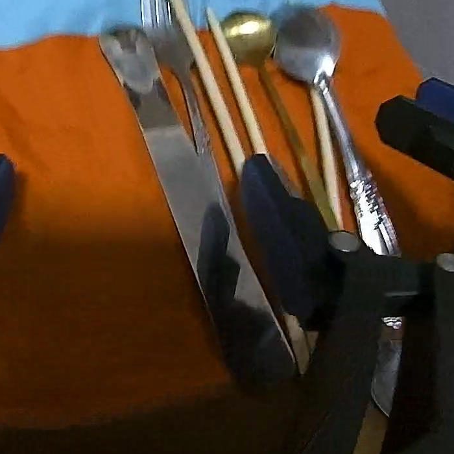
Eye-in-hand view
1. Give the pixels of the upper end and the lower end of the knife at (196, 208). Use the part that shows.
(119, 25) and (270, 386)
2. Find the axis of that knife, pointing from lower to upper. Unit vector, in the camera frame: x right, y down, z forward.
(-0.40, -0.90, 0.14)
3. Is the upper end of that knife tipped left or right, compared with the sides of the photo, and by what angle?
Left by 23 degrees
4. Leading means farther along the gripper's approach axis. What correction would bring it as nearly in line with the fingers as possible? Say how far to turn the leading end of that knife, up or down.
Turn it down by 36 degrees
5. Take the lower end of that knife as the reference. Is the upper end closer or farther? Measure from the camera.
Farther
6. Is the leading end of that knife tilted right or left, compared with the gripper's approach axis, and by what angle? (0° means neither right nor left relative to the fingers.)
Left by 21 degrees
